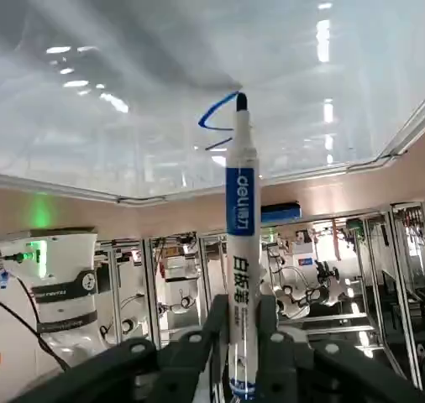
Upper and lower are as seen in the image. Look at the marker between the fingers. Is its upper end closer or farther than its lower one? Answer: Closer.
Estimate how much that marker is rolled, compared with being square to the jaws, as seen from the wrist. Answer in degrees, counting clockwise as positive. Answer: 0
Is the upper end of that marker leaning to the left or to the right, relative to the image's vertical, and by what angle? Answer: To the left by 1°.
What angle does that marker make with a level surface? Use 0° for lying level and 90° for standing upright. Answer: 73°.
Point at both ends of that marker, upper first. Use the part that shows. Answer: (241, 92) and (244, 399)
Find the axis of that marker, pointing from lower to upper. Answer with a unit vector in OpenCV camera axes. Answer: (-0.02, -0.99, -0.15)
